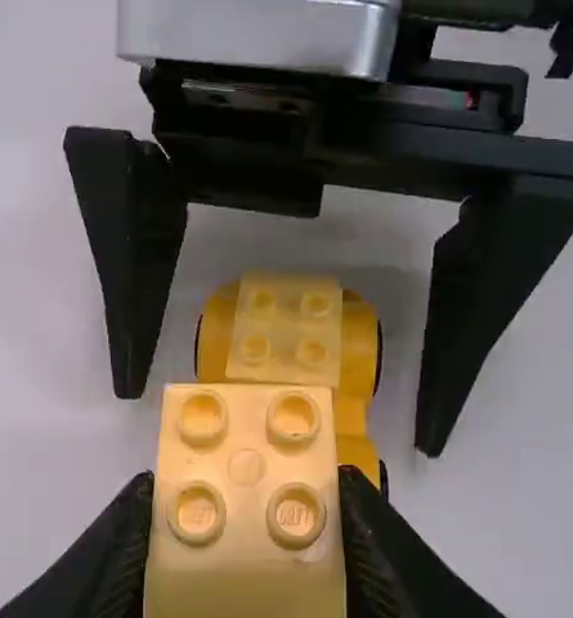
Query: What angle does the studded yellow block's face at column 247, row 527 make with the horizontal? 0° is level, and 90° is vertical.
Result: 7°
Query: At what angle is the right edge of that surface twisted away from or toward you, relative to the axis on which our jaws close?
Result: toward by 1°
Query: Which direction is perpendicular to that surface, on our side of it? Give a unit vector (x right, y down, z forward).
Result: [0.05, -0.46, -0.89]
